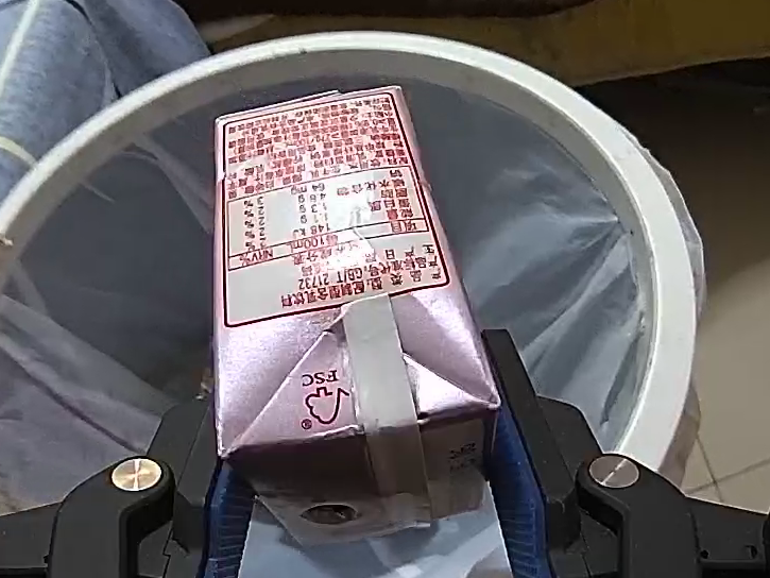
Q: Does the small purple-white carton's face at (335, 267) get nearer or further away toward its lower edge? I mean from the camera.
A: Nearer
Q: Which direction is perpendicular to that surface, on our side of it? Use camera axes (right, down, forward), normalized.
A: [-0.10, -0.56, -0.82]
